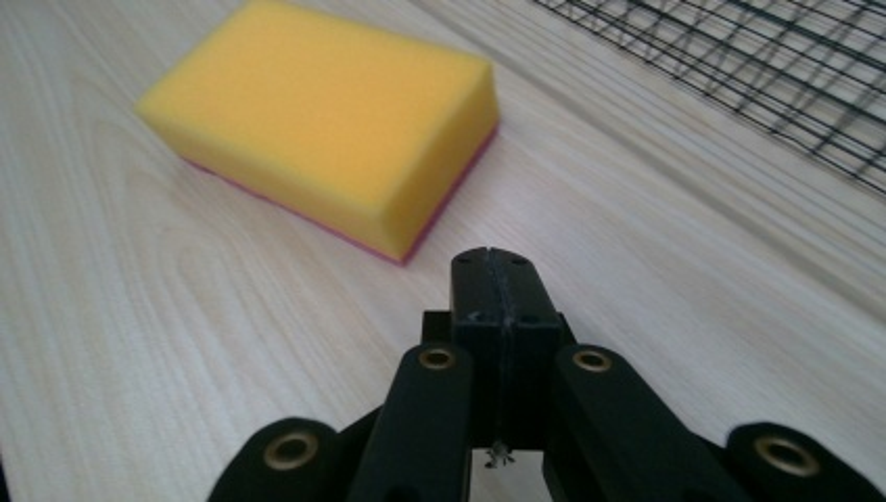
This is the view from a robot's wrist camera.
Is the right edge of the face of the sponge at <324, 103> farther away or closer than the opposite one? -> Closer.
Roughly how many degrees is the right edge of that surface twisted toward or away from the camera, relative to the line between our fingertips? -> Toward by 8°.
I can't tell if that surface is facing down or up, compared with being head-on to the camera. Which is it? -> Up.
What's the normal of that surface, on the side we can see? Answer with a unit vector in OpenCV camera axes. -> [-0.13, -0.46, -0.88]
